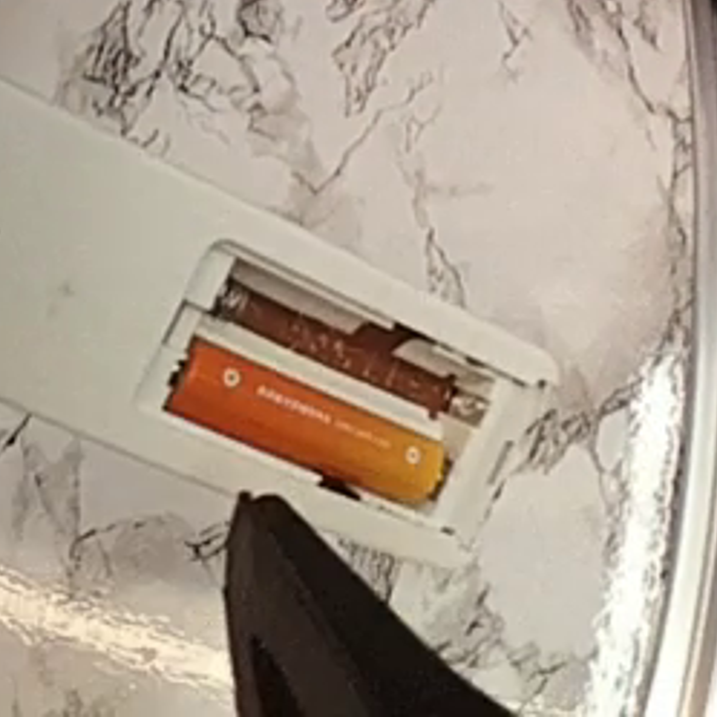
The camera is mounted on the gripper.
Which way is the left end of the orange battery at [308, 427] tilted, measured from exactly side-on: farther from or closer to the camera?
closer
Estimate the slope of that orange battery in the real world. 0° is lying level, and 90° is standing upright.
34 deg
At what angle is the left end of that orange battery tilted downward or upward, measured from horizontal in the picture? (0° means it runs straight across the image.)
22 deg up
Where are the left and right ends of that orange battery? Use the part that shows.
[178, 373] and [441, 478]
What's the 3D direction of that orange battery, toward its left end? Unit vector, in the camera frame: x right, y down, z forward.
(-0.80, -0.36, -0.48)
